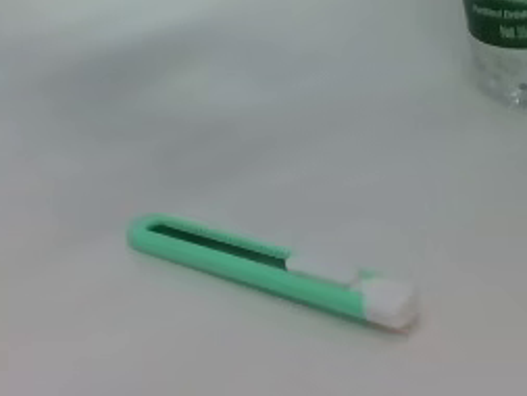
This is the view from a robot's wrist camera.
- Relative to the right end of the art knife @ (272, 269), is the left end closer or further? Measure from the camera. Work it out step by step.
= Ends: left (130, 226); right (417, 312)
Axis, right to left (right, down, forward): (-0.71, -0.17, 0.68)
Result: further
